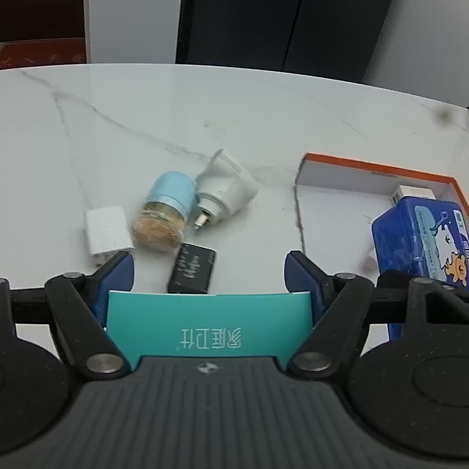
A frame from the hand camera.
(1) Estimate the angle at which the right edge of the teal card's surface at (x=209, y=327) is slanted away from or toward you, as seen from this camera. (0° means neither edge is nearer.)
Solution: away from me by 2°
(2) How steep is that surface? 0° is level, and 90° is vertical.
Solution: 15°
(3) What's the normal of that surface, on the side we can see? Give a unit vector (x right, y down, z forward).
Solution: [0.10, -0.35, -0.93]
